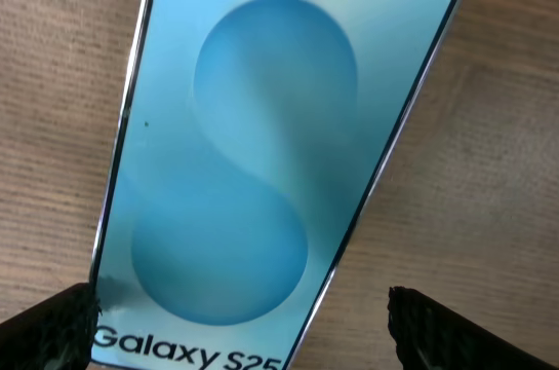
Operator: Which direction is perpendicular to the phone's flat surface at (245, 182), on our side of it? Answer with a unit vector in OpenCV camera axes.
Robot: x=0.16, y=0.32, z=-0.93
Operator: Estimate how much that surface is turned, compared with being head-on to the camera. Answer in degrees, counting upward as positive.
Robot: -18
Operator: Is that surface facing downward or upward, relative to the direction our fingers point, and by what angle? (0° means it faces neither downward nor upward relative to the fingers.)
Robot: up by 7 degrees
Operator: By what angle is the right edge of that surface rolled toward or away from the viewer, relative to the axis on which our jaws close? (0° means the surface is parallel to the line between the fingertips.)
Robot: away by 4 degrees
